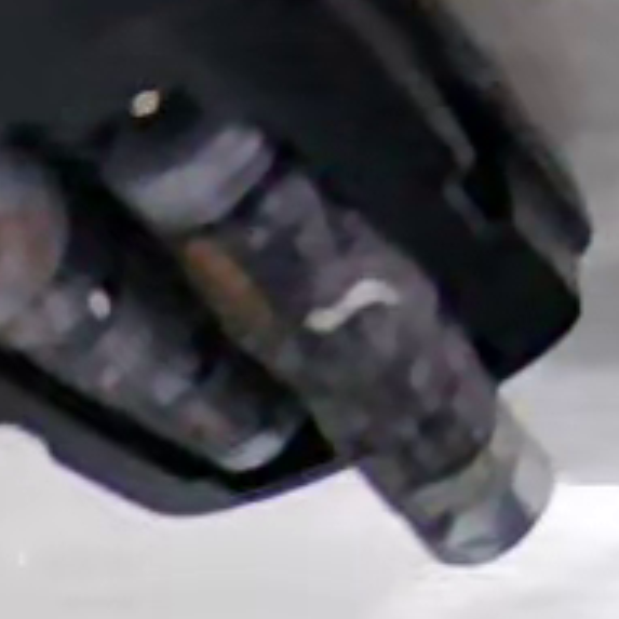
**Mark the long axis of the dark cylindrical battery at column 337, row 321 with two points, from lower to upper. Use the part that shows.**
column 531, row 526 and column 134, row 108

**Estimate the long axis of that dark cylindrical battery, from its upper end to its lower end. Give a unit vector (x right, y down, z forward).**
[0.47, 0.46, 0.75]

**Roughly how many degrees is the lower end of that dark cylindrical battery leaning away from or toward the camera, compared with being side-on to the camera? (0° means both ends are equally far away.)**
51 deg away.

